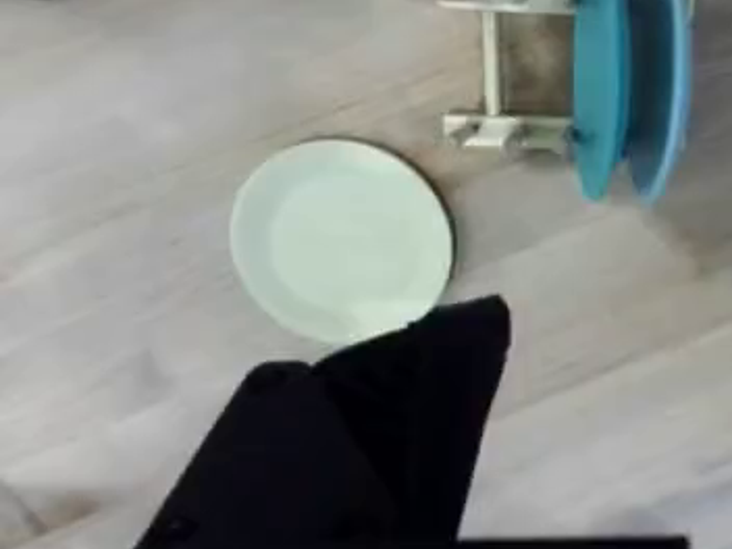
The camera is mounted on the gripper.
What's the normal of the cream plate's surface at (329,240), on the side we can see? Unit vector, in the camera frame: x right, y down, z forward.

x=-0.29, y=0.31, z=-0.91

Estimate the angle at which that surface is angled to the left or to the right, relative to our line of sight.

20° left

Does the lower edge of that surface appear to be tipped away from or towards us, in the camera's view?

Away

